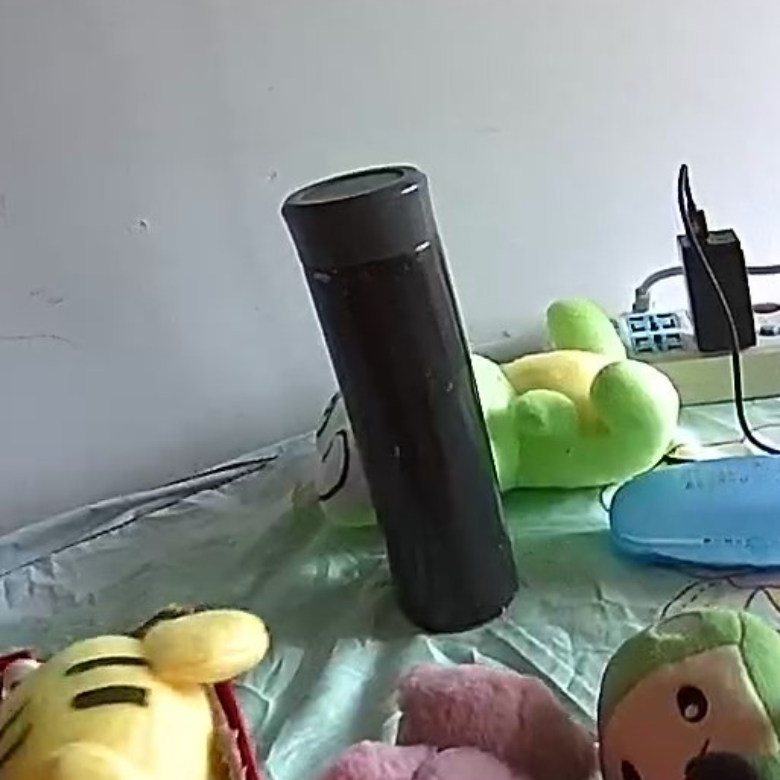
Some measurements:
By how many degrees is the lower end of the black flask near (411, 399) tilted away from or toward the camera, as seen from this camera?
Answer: 22° away from the camera
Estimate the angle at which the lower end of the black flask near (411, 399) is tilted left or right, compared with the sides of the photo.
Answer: 15° right
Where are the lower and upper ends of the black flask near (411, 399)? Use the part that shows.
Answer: (467, 628) and (344, 174)
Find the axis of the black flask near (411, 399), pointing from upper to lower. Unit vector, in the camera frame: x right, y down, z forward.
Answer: (0.24, 0.91, 0.35)
